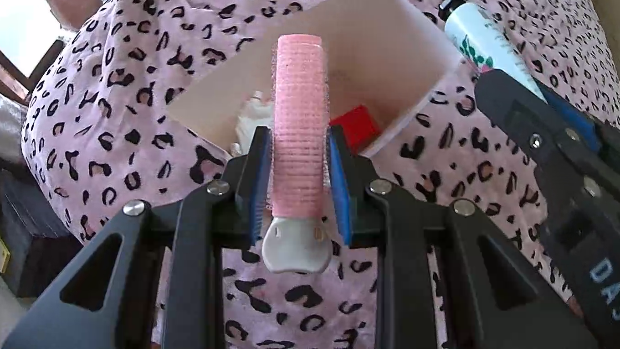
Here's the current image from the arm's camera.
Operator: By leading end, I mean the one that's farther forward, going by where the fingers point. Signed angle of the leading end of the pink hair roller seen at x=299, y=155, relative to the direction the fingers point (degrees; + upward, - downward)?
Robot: 57
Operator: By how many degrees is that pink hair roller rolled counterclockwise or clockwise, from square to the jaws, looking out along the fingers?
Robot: 2° CW
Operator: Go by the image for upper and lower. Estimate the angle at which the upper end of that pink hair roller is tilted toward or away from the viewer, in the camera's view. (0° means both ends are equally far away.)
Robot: 1° toward
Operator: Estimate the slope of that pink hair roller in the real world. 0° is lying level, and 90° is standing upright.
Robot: 16°
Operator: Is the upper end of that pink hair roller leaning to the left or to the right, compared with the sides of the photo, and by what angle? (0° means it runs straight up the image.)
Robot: 2° right
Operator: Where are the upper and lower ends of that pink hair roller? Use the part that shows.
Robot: x=302, y=34 and x=295, y=273
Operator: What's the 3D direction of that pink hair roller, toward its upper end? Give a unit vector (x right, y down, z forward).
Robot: [0.02, -1.00, -0.09]
